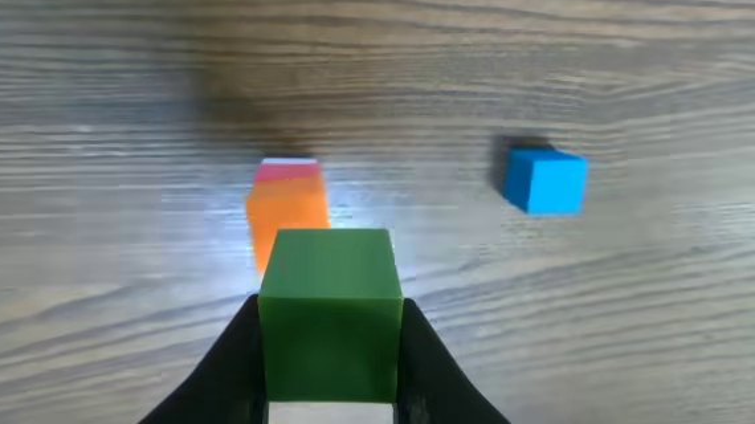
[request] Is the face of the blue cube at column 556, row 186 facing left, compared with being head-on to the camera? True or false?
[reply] false
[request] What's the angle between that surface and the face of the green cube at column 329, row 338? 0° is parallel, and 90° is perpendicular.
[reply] 2°
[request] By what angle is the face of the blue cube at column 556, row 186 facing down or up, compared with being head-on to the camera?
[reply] down by 14°
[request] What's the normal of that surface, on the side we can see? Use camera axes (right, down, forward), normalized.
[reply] [0.13, 0.28, -0.95]
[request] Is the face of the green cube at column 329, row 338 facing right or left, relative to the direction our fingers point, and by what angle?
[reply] 0°
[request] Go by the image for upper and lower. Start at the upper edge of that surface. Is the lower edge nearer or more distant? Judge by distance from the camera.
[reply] more distant
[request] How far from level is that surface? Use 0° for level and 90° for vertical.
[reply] 5°
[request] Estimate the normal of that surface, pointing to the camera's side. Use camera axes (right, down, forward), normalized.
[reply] [0.09, 0.27, -0.96]
